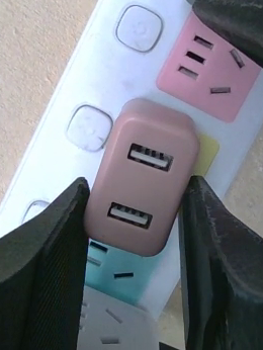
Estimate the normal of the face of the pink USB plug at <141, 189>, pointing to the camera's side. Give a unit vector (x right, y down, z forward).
[-0.03, 0.24, -0.97]
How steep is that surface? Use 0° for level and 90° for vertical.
2°.
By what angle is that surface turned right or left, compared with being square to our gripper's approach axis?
3° right.
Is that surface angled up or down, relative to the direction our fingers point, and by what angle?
43° up.
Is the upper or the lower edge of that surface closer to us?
Upper.
